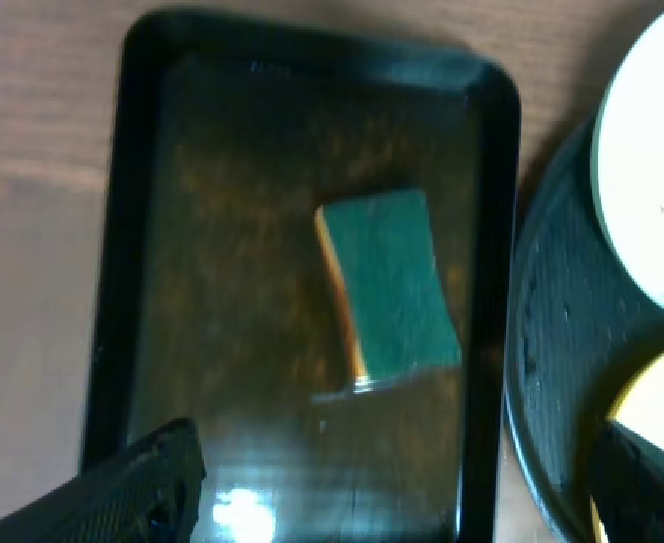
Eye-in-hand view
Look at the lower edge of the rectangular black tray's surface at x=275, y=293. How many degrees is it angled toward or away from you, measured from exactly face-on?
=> 0°
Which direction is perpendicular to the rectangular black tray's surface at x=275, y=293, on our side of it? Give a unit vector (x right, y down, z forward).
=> (0.06, -0.04, -1.00)
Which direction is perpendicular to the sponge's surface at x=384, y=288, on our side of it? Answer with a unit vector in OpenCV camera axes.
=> (0.06, -0.06, -1.00)
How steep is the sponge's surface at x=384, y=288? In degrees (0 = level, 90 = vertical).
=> 2°
